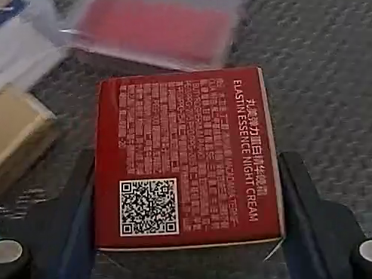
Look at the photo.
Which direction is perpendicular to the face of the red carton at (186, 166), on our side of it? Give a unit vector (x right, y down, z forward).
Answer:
[-0.11, -0.42, -0.90]
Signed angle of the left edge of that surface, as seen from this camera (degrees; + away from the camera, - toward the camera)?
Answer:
7
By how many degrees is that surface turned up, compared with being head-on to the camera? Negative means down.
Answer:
22
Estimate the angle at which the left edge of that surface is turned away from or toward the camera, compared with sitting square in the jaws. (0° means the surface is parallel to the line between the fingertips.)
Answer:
6 degrees away
